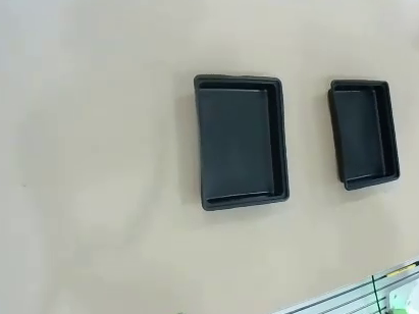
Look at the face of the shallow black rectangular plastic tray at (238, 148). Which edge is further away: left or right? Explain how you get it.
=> Normal (right, down, forward): [0.30, -0.05, -0.95]
Result: Right
